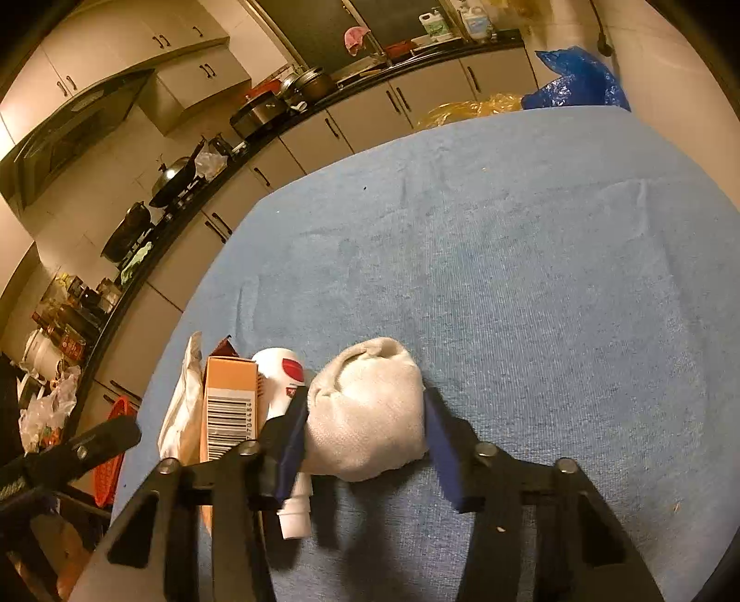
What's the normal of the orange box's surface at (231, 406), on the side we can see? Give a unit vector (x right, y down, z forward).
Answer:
[0.48, -0.36, -0.80]
